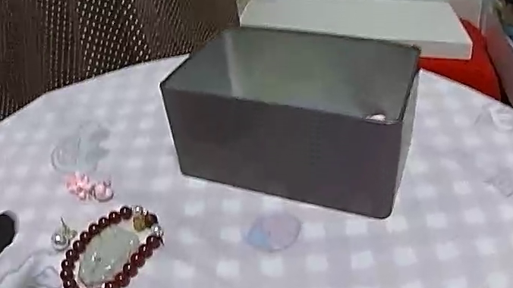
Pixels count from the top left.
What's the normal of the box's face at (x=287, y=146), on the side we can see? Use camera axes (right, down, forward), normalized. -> x=-0.39, y=0.58, z=-0.71
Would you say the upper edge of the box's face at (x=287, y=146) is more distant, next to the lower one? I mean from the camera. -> No.
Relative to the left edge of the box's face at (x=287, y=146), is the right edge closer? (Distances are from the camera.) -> Yes.
